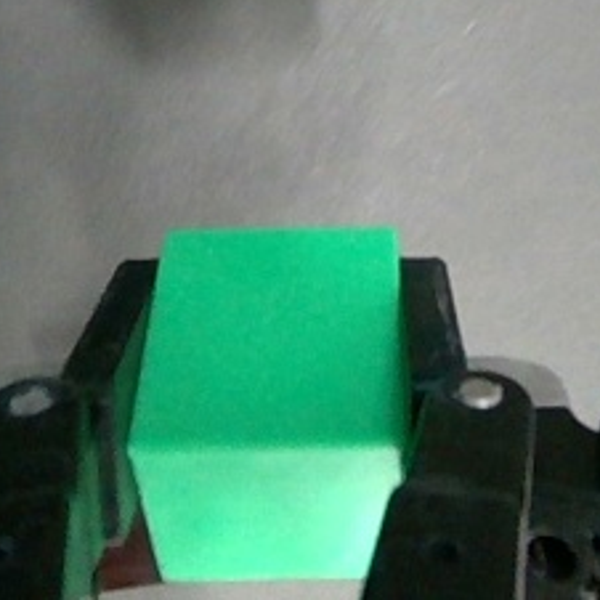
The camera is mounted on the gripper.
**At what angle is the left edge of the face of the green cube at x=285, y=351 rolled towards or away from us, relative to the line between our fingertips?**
2 degrees towards.

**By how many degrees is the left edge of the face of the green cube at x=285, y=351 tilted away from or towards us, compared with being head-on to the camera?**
2 degrees away.

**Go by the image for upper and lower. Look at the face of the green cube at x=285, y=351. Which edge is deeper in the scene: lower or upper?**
Upper.

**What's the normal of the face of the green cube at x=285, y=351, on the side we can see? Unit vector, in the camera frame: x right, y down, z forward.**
[-0.02, -0.62, -0.79]

